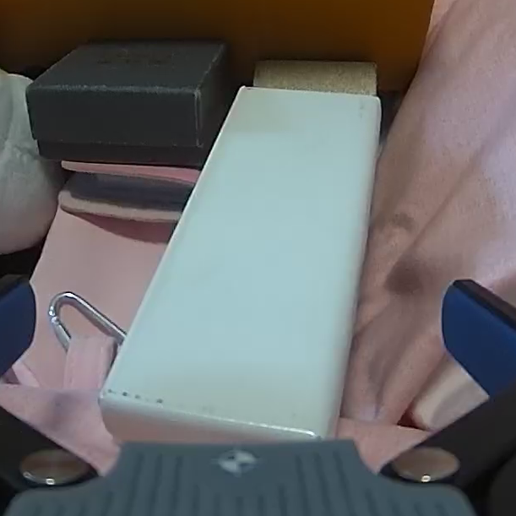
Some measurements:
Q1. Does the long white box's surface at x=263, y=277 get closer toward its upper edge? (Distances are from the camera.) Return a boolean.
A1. false

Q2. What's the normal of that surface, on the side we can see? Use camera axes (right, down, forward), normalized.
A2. x=-0.03, y=-0.69, z=-0.72

